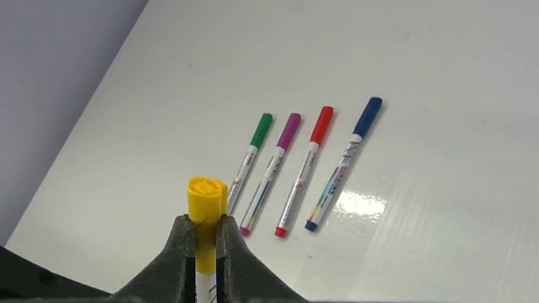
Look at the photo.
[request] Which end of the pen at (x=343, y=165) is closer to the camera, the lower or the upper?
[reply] Lower
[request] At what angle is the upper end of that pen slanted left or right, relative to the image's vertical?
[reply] Right by 27 degrees
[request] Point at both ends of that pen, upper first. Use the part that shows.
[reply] (x=378, y=97) and (x=310, y=230)
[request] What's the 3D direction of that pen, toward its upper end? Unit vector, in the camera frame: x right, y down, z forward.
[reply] x=0.46, y=-0.86, z=0.23
